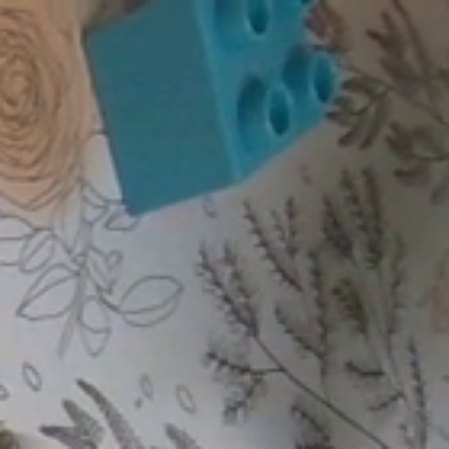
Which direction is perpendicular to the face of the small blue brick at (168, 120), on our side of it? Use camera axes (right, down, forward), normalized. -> x=-0.39, y=0.29, z=-0.87
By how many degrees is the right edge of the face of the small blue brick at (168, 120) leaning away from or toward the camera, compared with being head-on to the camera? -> toward by 25°
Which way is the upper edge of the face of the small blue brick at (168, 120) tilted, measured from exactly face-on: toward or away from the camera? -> toward
